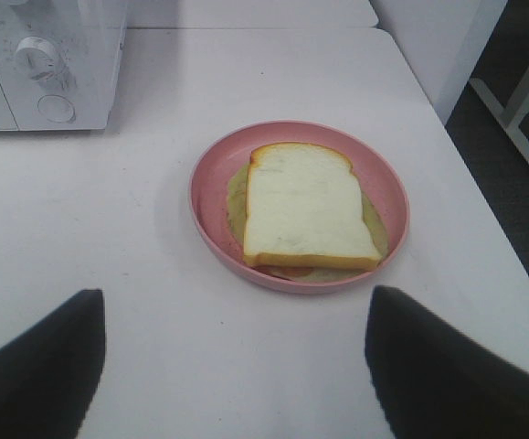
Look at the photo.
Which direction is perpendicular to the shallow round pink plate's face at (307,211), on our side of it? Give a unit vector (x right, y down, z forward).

(0.10, -0.62, -0.78)

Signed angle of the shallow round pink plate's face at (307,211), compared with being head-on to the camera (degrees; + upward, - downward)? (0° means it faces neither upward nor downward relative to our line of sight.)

40

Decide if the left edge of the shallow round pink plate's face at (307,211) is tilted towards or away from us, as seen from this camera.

Towards us.

